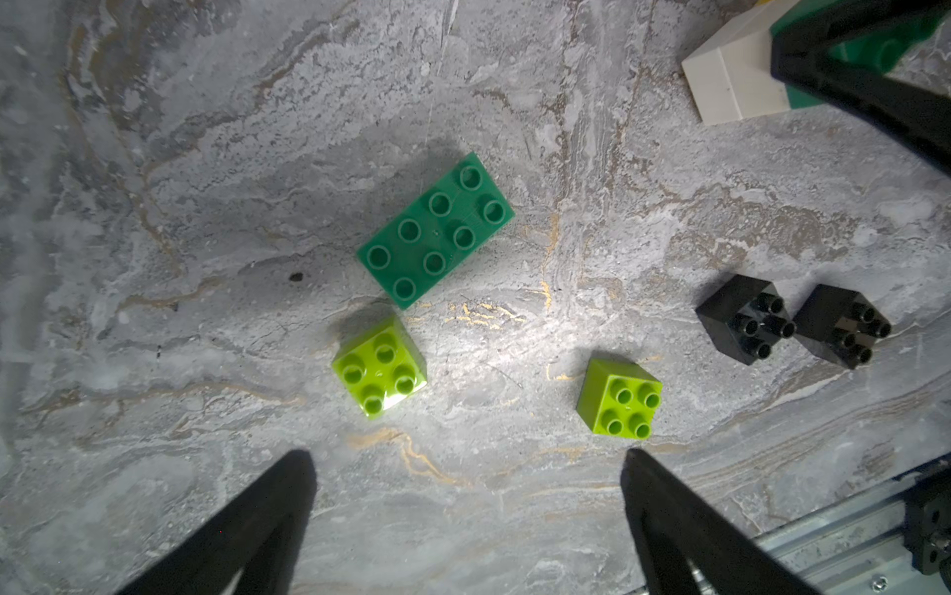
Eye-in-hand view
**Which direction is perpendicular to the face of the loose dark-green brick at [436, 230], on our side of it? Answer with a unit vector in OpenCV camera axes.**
[0.15, 0.25, -0.96]

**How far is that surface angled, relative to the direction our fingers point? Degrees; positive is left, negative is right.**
-8

